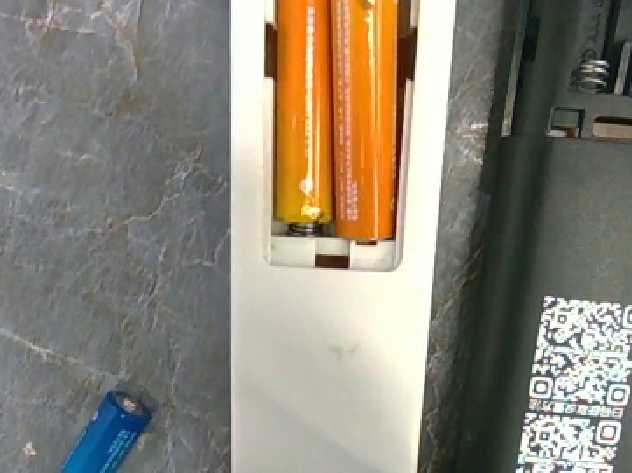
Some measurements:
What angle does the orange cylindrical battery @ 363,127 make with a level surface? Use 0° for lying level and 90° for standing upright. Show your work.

Ends: lower 361,240; upper 365,0
Axis, upper to lower (right, down, forward): (-0.01, 1.00, -0.02)
Up: (-0.07, 0.02, -1.00)
Result: 2 deg.

